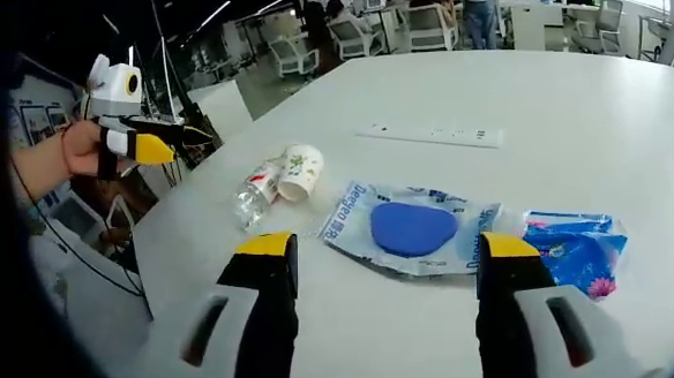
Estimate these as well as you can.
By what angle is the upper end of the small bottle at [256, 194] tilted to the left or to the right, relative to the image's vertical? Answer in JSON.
{"direction": "right", "degrees": 29}
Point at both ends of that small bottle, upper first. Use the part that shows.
[274, 162] and [239, 227]
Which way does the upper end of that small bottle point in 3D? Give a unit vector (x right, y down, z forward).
(0.40, -0.87, 0.30)
